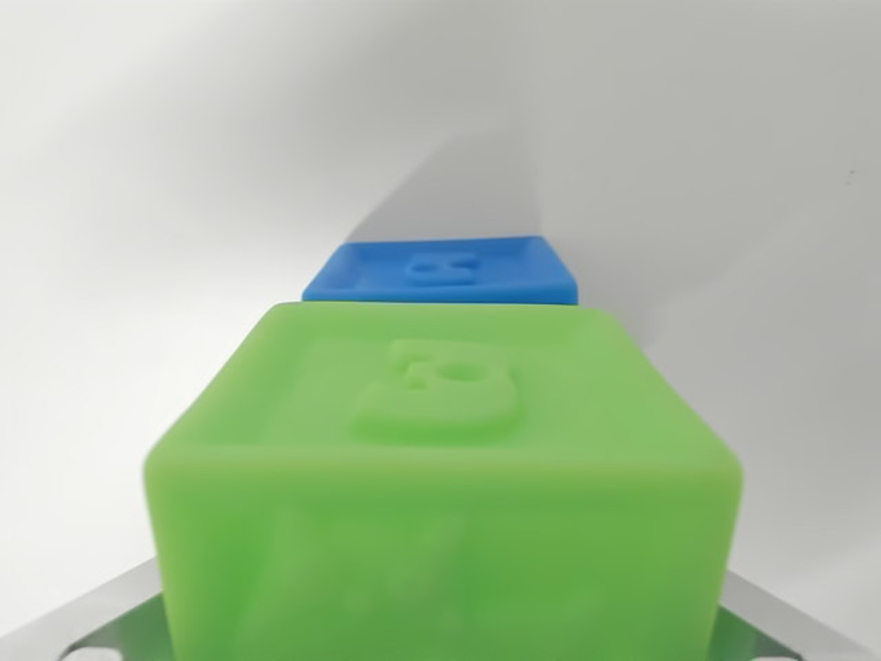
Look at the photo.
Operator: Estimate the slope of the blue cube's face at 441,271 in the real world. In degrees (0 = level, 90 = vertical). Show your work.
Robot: Normal (right, down, forward): [-0.03, -0.94, -0.34]
Up: [-0.02, 0.29, -0.96]
Result: 87 degrees
